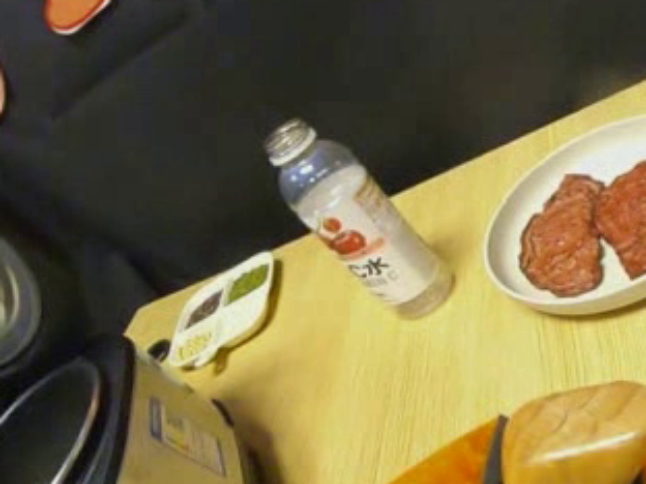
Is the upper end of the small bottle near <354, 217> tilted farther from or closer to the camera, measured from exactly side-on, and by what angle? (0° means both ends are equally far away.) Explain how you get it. Ends: upper <278, 126>; lower <435, 305>
Axis, lower to upper (right, down, forward): x=-0.61, y=-0.74, z=-0.29
Result: 17° closer
